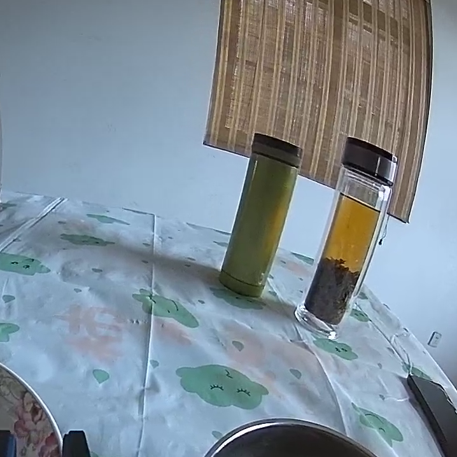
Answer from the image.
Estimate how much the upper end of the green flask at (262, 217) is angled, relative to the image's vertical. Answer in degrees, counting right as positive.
15
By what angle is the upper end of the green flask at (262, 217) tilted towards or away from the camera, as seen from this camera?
towards the camera by 7 degrees
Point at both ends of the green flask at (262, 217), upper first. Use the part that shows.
(280, 139) and (238, 294)
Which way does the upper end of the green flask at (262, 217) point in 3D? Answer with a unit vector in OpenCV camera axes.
x=0.29, y=-0.94, z=-0.17
